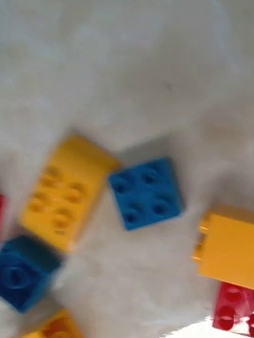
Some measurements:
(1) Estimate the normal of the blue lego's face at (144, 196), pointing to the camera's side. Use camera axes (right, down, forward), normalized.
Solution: x=-0.31, y=0.03, z=-0.95
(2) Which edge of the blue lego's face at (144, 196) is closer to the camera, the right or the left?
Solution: right
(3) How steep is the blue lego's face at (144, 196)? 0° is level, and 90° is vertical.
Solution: 3 degrees
